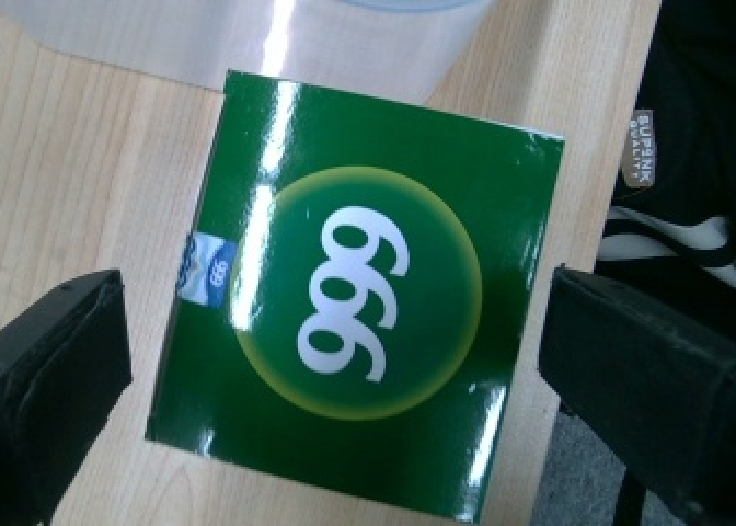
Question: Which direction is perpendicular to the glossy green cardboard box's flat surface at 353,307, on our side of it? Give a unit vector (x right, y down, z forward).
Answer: x=0.11, y=-0.03, z=-0.99

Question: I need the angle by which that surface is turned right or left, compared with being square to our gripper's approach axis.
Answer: left by 4 degrees

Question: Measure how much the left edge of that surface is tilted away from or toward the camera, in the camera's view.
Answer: toward by 5 degrees

